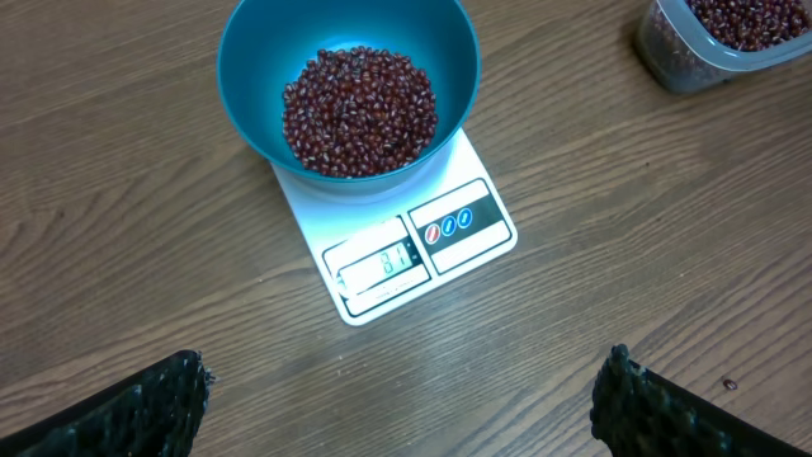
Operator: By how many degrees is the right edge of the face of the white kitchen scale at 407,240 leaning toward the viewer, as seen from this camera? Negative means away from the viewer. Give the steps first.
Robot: Normal (right, down, forward): (0.07, -0.15, -0.99)
Result: -4
